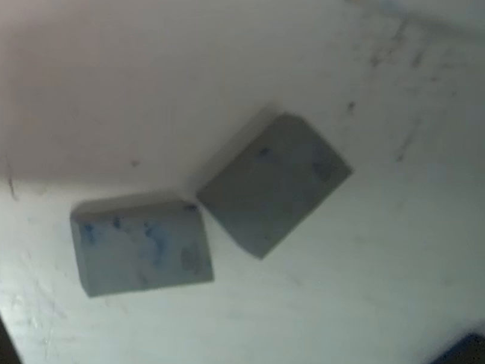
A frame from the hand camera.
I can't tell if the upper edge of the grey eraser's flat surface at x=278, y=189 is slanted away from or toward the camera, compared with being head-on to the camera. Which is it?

toward

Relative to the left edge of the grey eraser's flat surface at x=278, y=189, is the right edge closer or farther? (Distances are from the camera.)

farther

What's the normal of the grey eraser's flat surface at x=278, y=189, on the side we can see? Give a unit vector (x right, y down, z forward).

x=0.52, y=0.18, z=-0.83

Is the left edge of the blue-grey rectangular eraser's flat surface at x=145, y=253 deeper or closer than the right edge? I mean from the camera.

closer

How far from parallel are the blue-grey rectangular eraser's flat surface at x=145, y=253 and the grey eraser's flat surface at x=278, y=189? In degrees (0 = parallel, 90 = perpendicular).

2 degrees

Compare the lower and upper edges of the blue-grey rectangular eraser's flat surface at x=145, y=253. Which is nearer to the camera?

upper

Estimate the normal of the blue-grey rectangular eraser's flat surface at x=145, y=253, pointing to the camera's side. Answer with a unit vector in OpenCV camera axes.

x=0.55, y=0.19, z=-0.81

